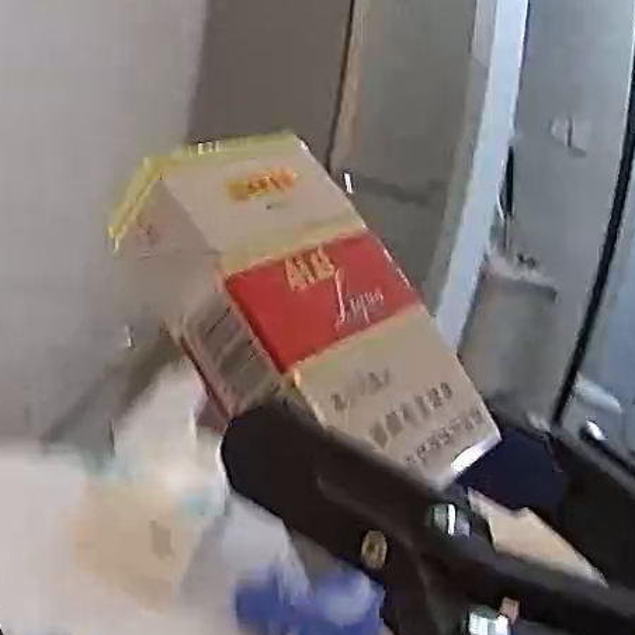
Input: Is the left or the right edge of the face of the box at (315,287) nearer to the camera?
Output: Left
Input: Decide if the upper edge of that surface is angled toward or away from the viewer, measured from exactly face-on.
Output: Away
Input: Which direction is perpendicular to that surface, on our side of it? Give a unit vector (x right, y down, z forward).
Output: x=0.59, y=-0.57, z=-0.57
